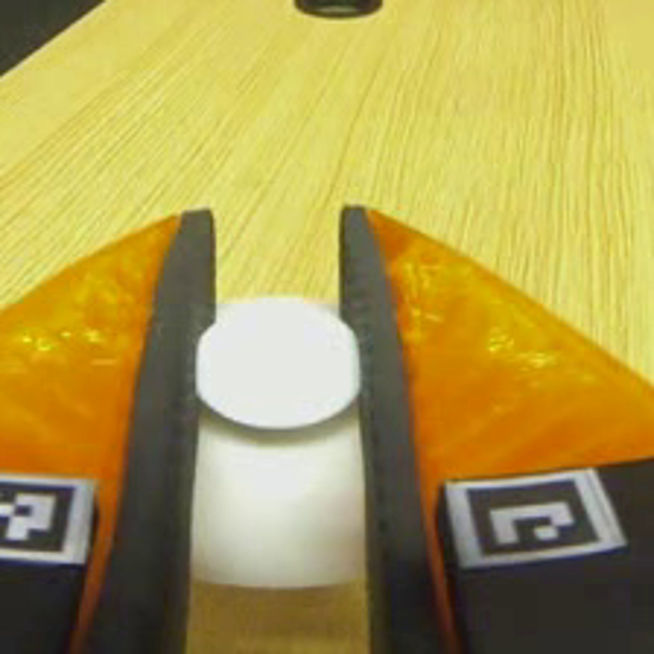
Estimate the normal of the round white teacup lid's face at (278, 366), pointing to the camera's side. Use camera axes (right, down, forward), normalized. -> [0.03, -0.70, -0.71]
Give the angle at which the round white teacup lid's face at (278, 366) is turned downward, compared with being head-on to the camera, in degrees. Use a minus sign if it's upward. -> -42
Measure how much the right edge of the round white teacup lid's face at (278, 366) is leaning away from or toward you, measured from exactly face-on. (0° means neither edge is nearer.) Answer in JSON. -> {"direction": "away", "degrees": 1}
